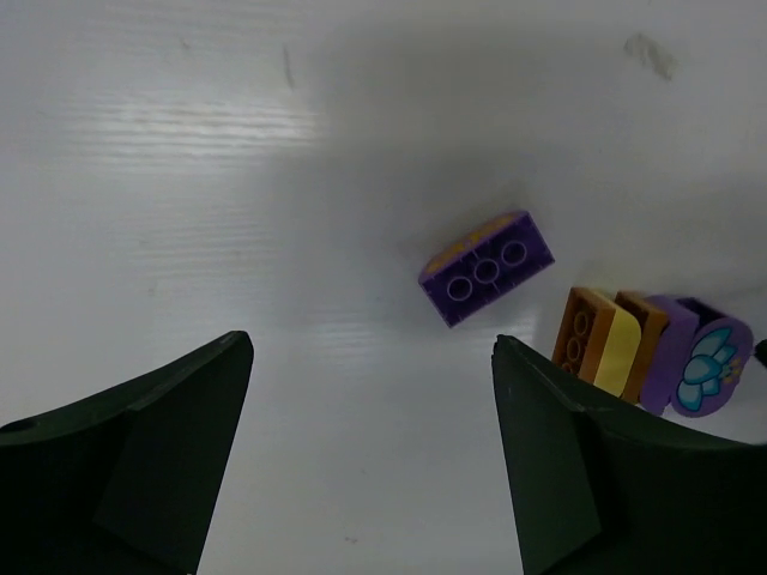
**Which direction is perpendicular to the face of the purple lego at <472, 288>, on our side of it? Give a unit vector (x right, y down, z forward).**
(0.07, 0.29, -0.95)

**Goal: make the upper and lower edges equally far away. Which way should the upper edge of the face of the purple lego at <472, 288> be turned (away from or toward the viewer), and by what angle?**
Turn it away from the viewer by 18 degrees.

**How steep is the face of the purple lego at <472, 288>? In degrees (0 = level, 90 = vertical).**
3 degrees.

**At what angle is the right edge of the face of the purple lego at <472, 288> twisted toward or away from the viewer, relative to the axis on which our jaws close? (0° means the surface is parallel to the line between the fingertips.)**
Away by 4 degrees.

